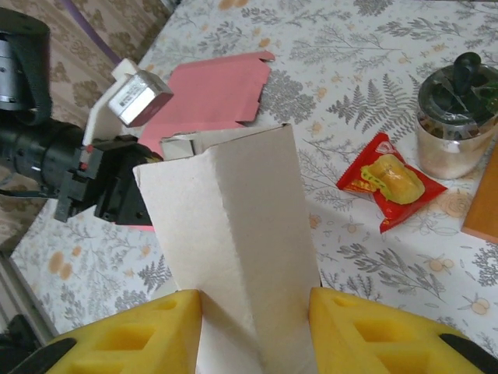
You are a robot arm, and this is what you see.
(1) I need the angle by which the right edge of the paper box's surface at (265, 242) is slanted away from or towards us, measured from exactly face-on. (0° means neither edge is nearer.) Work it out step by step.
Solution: Normal (right, down, forward): x=0.68, y=0.04, z=-0.74
Result: Away by 46°.
